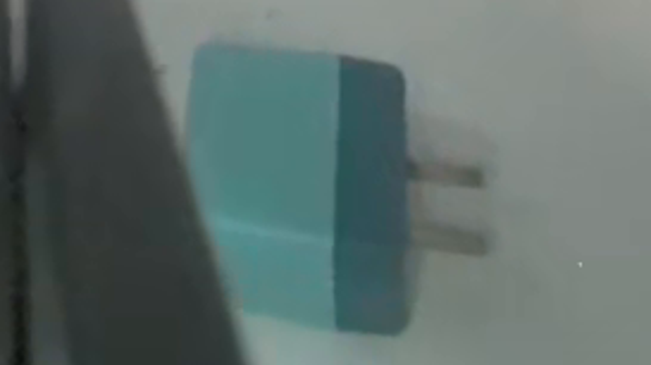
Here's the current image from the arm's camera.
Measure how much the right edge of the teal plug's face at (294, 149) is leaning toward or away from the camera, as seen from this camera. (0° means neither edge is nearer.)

toward the camera by 1°

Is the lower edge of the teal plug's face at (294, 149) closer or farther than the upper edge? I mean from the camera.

closer

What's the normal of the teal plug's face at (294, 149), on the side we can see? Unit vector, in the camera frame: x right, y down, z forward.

[-0.01, -0.54, -0.84]

